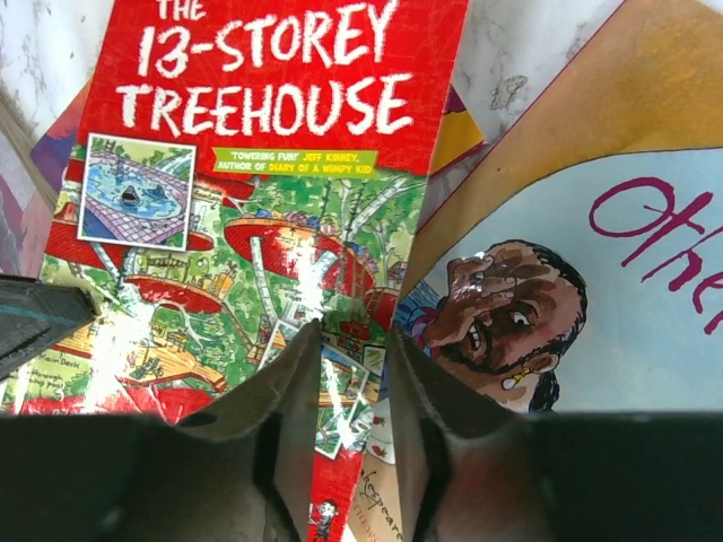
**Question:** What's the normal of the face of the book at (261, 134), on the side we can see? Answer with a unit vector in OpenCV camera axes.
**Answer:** (-0.21, 0.06, -0.98)

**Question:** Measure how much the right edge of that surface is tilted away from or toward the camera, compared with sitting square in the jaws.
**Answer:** 13° toward.

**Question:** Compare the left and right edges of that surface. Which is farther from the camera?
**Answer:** Left.

